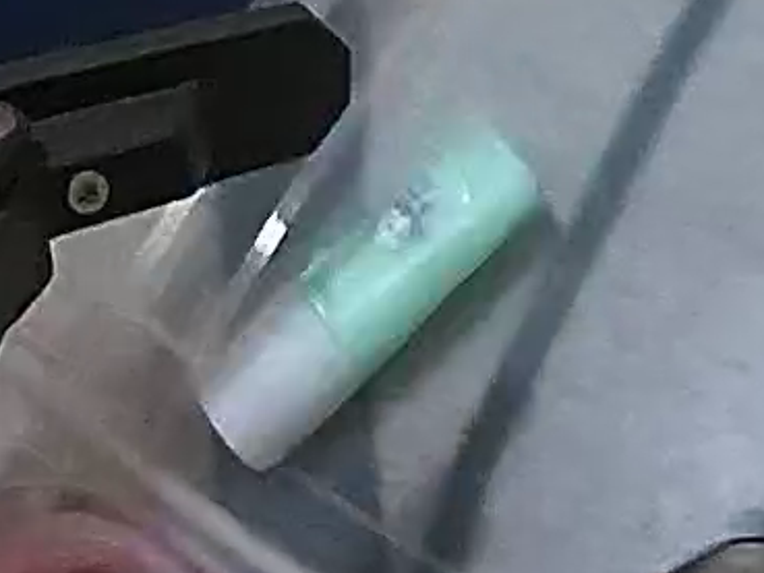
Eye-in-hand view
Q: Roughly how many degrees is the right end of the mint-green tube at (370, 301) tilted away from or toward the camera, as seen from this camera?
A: 0 deg
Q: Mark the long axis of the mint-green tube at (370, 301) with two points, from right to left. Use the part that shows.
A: (521, 158) and (226, 446)
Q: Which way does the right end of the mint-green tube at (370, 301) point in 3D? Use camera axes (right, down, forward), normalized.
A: (0.74, -0.67, 0.01)
